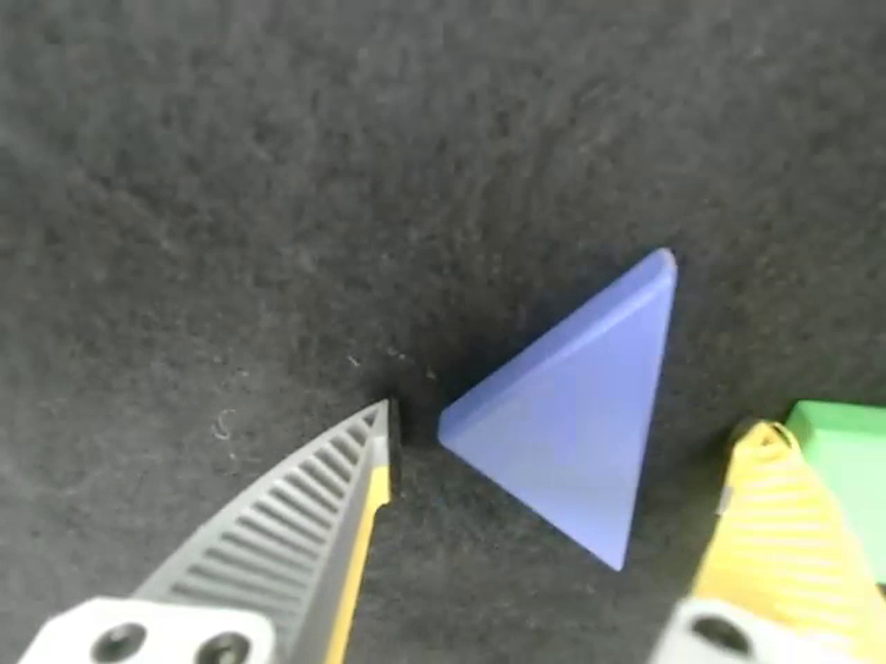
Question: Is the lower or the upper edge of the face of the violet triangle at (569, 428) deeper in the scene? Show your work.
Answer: Normal (right, down, forward): (-0.07, 0.60, -0.79)
Result: The lower edge.

